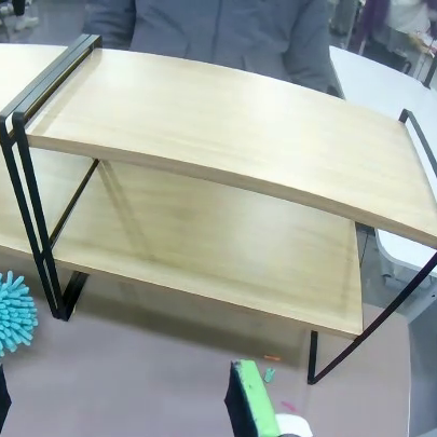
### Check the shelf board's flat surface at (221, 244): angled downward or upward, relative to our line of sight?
upward

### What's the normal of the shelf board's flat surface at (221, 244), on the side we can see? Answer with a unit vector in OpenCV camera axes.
x=0.19, y=-0.68, z=-0.71

